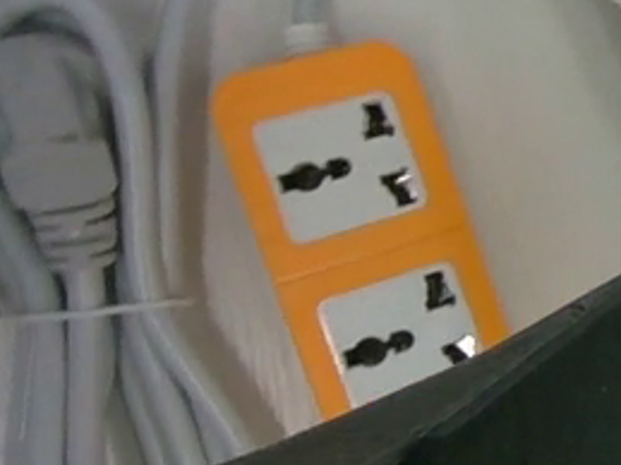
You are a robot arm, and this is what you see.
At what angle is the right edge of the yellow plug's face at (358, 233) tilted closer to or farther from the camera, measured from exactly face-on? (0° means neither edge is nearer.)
4 deg closer
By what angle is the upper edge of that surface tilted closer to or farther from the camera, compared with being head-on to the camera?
3 deg farther
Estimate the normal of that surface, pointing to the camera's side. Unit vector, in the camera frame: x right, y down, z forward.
(-0.11, -0.06, -0.99)
